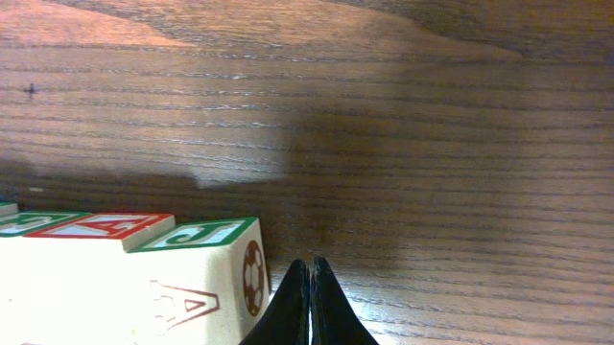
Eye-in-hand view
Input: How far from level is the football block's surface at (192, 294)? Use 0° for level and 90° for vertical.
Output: 1 degree.
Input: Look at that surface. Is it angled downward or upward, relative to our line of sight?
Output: Down.
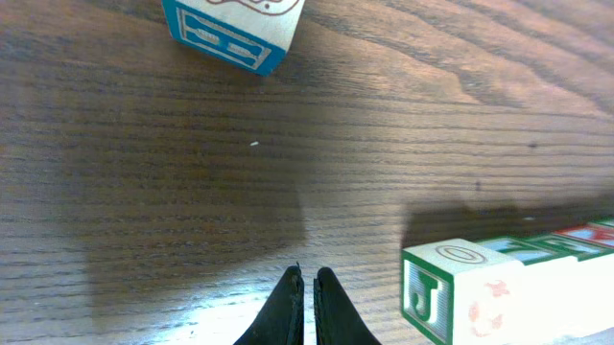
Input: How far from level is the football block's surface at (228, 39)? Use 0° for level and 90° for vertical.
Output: 89 degrees.
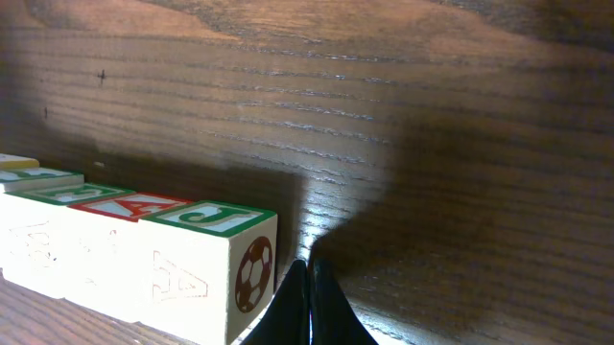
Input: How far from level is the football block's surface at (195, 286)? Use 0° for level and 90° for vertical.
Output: 3 degrees.
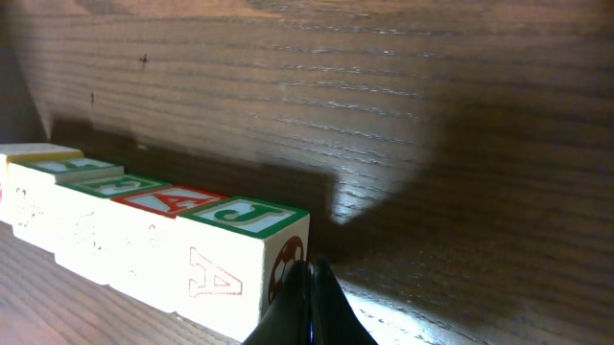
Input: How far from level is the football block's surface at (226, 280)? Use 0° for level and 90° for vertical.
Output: 1 degree.
